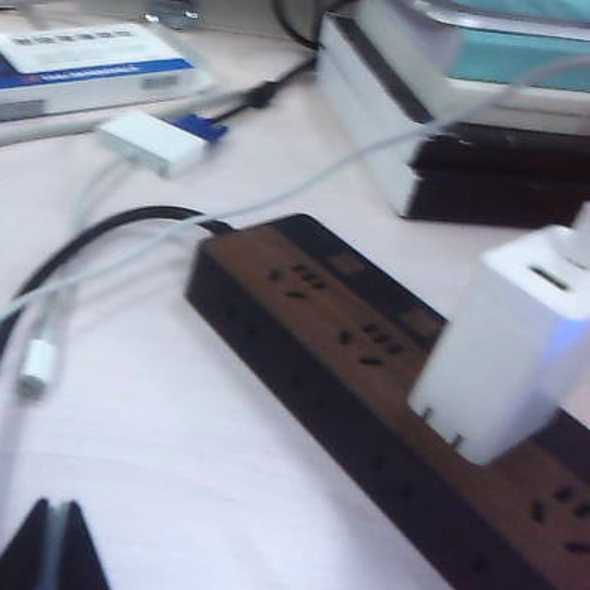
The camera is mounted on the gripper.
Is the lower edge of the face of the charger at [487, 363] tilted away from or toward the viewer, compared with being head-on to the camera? Away from the viewer
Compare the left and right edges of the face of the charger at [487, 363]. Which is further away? The left edge
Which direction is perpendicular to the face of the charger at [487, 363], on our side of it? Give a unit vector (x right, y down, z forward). x=-0.74, y=0.26, z=-0.62
